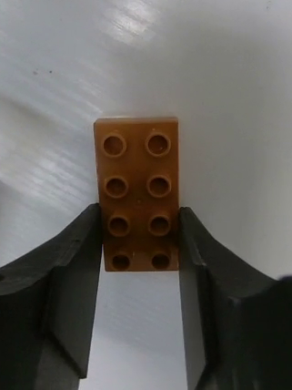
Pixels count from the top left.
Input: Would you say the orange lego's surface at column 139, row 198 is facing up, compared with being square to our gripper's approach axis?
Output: yes
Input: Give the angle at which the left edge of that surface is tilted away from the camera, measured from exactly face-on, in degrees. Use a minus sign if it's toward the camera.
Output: 2
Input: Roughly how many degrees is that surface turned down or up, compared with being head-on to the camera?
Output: 21 deg down
